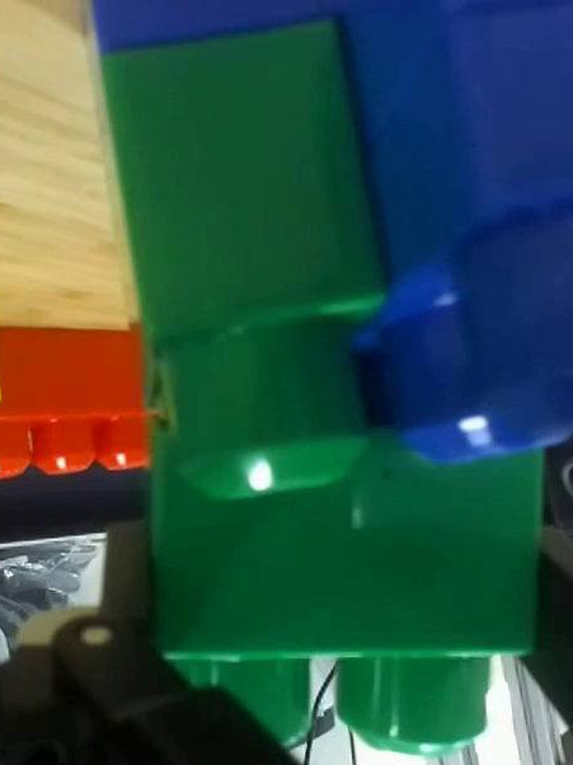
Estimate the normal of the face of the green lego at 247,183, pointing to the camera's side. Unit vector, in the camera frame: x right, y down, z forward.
(0.04, -0.08, -1.00)
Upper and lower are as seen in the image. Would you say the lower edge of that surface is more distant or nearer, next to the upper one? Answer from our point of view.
nearer
